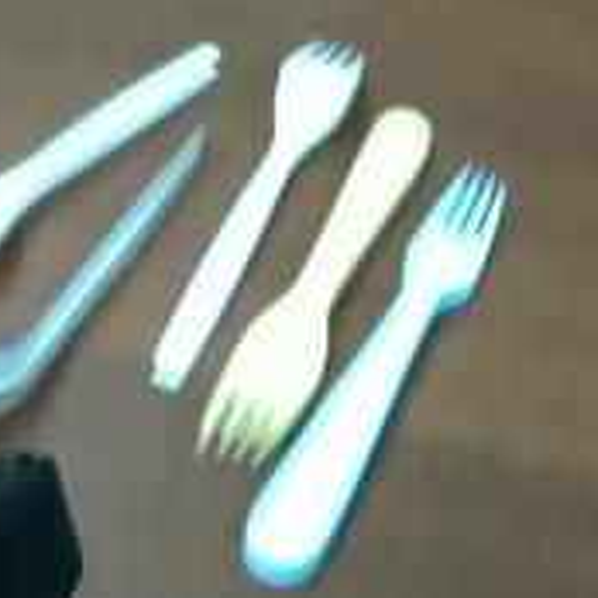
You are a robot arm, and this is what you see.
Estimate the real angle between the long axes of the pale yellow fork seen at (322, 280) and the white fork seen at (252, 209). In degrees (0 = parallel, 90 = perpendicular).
5°
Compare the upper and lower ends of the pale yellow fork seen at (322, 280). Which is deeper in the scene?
upper
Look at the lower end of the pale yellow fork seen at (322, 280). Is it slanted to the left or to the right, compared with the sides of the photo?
left
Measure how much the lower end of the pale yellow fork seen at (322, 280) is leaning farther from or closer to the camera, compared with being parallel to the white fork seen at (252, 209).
closer by 3°
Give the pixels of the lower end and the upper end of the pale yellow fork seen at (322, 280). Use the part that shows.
(220, 461) and (416, 112)
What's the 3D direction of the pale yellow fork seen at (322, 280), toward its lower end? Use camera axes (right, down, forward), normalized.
[-0.38, 0.69, -0.61]
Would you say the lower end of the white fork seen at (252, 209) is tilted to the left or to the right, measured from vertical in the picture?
left
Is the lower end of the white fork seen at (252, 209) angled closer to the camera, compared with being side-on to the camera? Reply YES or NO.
YES
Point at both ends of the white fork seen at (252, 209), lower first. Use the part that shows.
(157, 387) and (342, 42)
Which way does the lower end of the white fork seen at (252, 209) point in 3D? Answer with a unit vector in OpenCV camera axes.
[-0.32, 0.75, -0.58]
